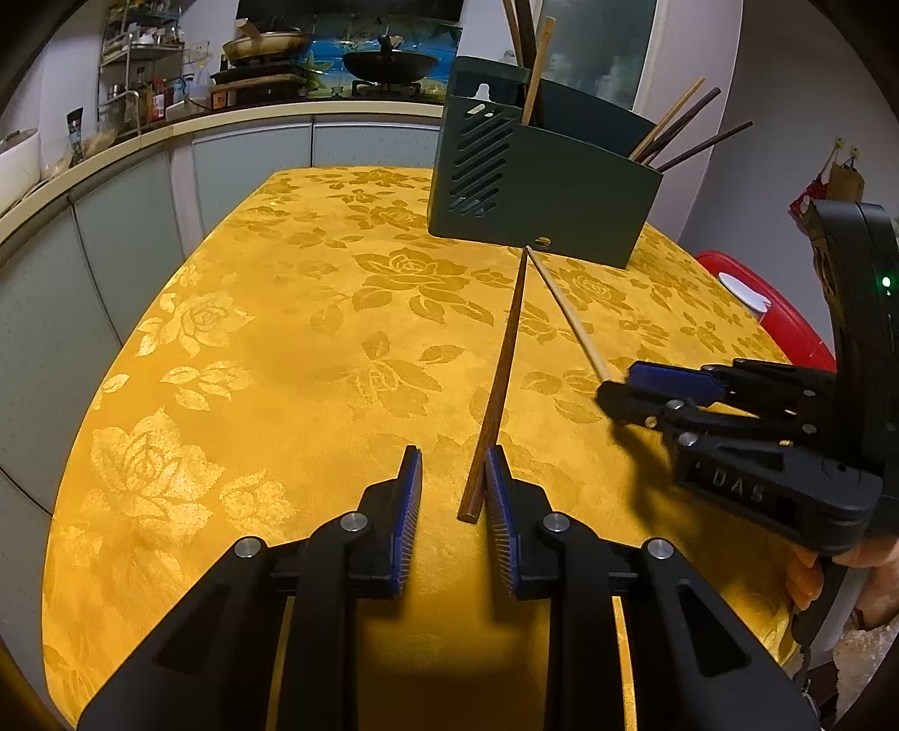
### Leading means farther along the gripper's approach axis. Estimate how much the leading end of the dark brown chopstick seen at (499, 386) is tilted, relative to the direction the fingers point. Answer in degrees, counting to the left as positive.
-17

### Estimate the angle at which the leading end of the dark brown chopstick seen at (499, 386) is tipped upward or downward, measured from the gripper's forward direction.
27 degrees up.

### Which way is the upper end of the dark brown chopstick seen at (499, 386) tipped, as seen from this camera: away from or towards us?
Away.

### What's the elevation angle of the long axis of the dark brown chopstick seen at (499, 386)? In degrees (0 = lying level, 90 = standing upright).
0 degrees.

